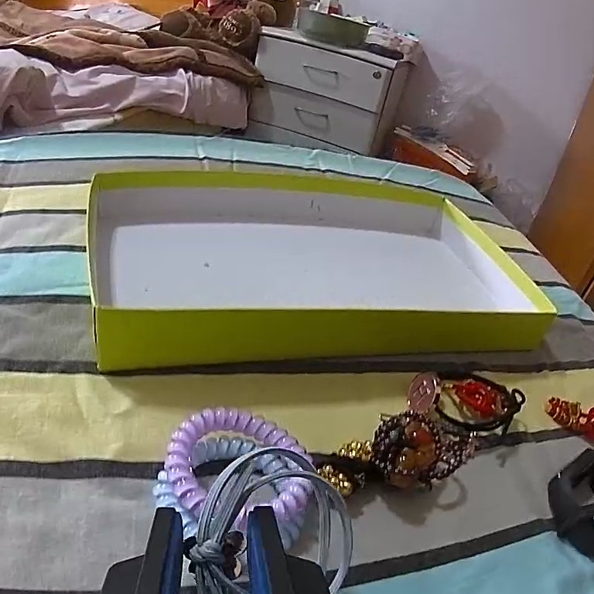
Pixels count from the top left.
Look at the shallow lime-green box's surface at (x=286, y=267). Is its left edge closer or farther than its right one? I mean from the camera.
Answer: Closer
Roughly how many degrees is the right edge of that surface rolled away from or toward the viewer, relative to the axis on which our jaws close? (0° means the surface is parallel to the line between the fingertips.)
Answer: 7 degrees away
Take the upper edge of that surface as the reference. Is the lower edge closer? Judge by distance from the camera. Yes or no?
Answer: Yes
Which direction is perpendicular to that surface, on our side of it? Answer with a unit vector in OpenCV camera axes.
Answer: (0.24, -0.78, -0.57)
